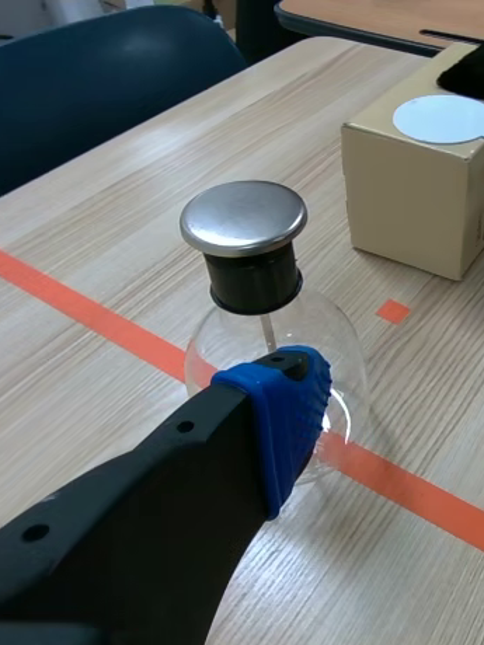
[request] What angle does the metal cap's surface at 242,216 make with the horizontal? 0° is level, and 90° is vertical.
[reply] 3°
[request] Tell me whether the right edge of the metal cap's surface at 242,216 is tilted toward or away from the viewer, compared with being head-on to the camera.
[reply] Toward the viewer
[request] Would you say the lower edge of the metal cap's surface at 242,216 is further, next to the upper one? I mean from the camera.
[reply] No
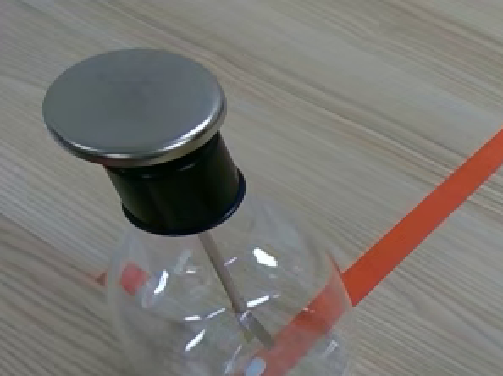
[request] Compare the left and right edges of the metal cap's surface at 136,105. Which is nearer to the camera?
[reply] The right edge
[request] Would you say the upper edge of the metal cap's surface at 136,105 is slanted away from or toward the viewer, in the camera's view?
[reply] Away from the viewer
